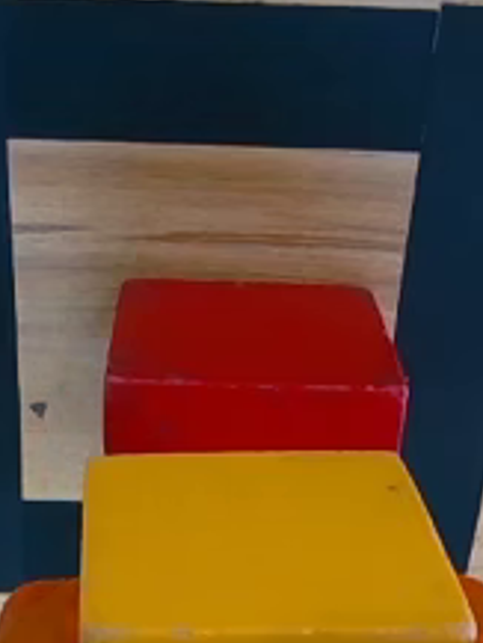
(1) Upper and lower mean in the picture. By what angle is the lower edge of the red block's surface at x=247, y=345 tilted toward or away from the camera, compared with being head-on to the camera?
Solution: Toward the camera by 68 degrees
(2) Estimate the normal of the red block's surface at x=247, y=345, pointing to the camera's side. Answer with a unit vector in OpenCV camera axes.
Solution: x=0.05, y=-0.93, z=-0.36
